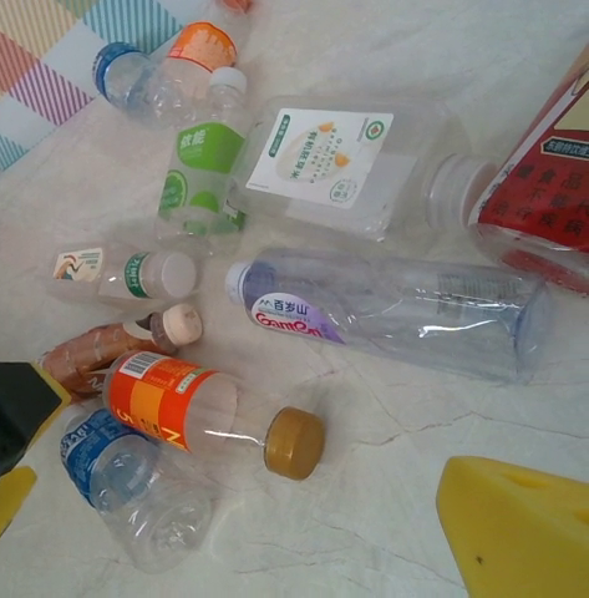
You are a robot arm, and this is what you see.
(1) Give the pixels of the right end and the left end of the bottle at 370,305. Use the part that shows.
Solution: 546,338 and 226,279
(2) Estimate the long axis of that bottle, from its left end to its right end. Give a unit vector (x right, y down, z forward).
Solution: (0.84, 0.17, -0.51)
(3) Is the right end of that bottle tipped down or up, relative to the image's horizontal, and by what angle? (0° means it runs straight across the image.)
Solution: 10° down
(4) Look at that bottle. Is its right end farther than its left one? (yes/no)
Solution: no
